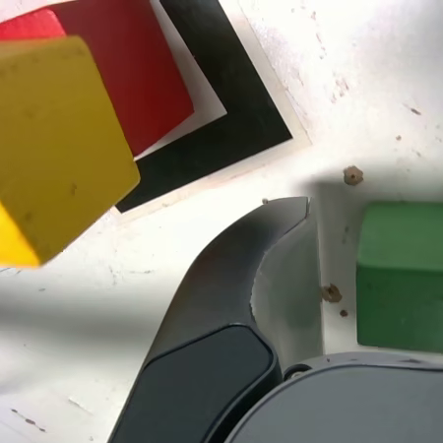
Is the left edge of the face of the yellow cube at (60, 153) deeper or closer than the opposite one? Closer
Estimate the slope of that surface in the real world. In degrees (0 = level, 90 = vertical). 90°
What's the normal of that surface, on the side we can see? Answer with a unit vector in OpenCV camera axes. x=0.89, y=0.01, z=-0.46
